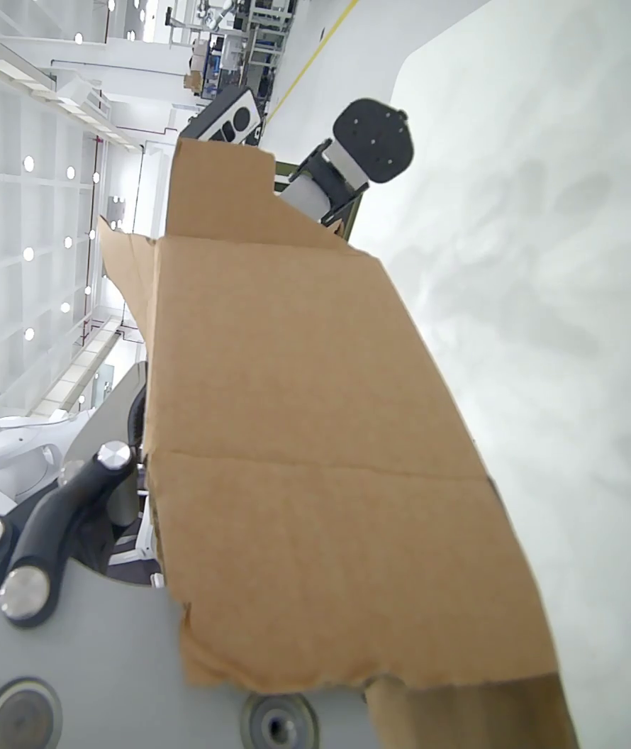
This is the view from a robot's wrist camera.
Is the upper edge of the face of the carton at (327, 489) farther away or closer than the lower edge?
Farther away
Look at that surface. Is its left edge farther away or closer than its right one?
Closer
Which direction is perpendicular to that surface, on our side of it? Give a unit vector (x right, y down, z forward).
(0.36, -0.60, -0.71)
